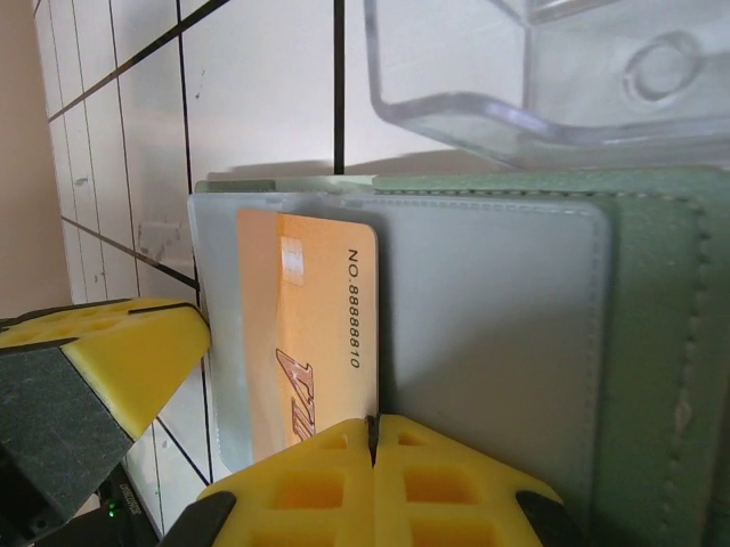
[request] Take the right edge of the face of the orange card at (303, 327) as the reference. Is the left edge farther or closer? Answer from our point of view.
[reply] Farther
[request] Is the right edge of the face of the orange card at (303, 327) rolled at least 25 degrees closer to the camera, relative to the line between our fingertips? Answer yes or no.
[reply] Yes
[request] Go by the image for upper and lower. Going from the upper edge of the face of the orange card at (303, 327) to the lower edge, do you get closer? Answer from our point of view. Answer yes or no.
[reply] No
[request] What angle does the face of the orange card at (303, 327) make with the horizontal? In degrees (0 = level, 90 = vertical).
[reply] 1 degree
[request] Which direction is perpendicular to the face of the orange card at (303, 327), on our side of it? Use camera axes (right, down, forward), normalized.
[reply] x=-0.76, y=0.15, z=-0.63
